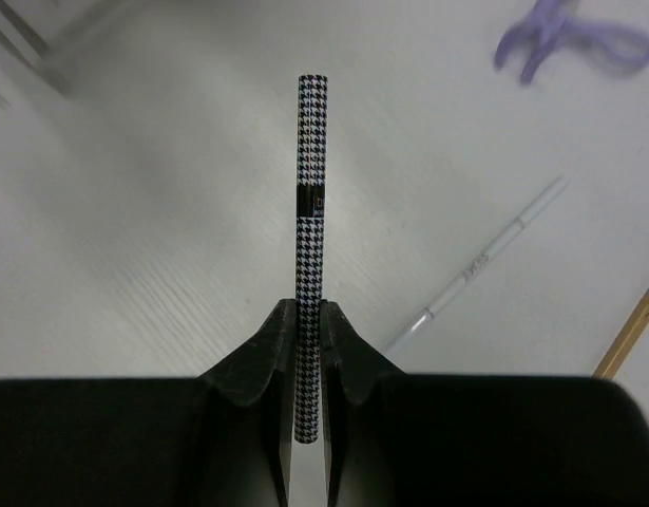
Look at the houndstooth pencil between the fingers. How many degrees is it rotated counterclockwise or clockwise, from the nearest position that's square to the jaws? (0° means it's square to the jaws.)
2° CW
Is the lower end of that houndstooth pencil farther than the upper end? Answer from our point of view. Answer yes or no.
Yes
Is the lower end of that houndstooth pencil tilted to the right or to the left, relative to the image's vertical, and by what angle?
1° left
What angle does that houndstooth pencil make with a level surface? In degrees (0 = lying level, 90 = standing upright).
15°
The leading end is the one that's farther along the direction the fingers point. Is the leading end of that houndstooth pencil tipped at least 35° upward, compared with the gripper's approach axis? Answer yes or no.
Yes
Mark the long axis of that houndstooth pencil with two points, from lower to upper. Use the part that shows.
column 306, row 443 and column 313, row 75
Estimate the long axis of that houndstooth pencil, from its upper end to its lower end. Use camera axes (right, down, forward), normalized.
[-0.02, 0.99, 0.11]
